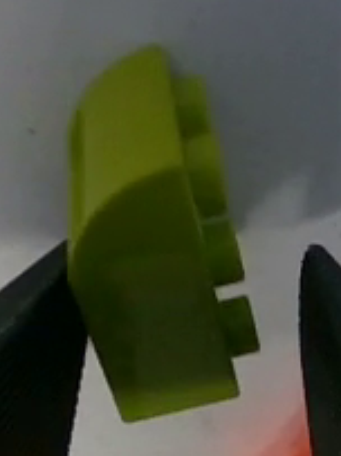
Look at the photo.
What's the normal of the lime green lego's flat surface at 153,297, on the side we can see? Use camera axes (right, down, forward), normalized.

x=0.06, y=0.55, z=-0.83

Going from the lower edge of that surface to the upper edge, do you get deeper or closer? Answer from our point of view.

closer

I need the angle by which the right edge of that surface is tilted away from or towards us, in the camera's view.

3 degrees away from us

